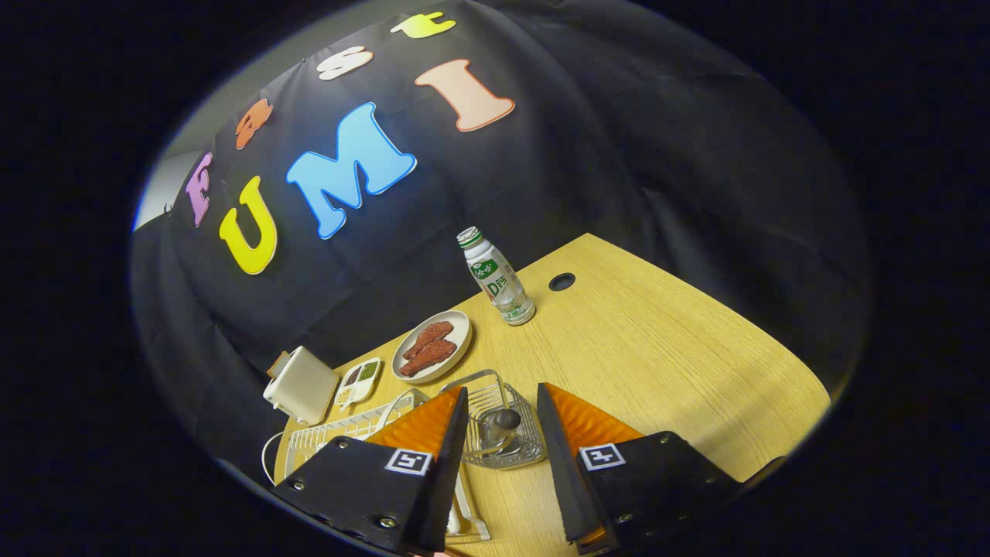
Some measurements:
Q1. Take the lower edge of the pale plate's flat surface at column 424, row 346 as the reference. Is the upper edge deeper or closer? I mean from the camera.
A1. deeper

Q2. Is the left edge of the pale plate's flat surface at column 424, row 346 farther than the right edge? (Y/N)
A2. Y

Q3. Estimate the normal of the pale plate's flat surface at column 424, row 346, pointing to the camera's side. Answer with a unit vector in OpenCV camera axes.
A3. x=-0.48, y=-0.77, z=-0.41

